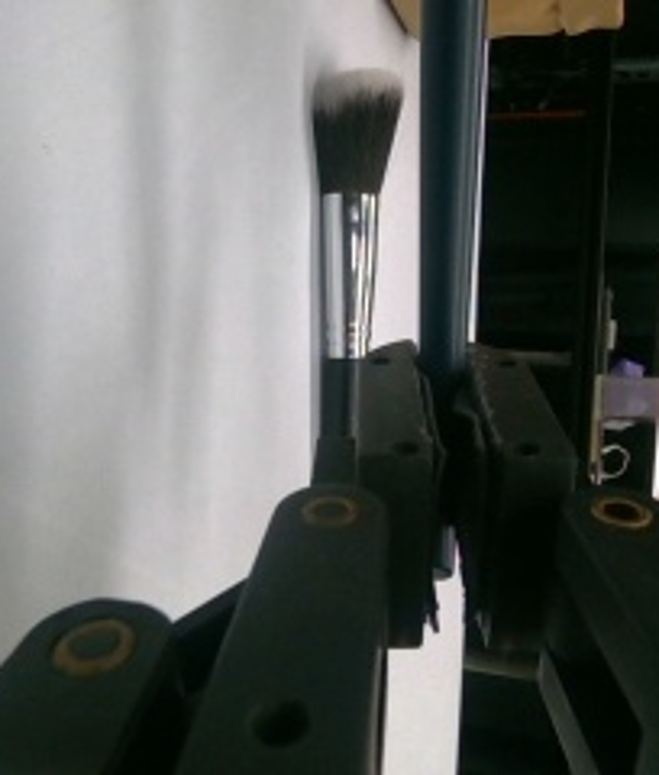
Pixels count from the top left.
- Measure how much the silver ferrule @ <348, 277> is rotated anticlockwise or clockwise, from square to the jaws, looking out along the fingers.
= Clockwise by 1°
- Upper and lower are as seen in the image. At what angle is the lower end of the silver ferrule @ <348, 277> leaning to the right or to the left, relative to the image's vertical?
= Left by 2°
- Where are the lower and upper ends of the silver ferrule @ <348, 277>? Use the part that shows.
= <345, 357> and <350, 194>
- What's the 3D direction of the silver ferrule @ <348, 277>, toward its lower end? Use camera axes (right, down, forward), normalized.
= [-0.03, 1.00, 0.08]
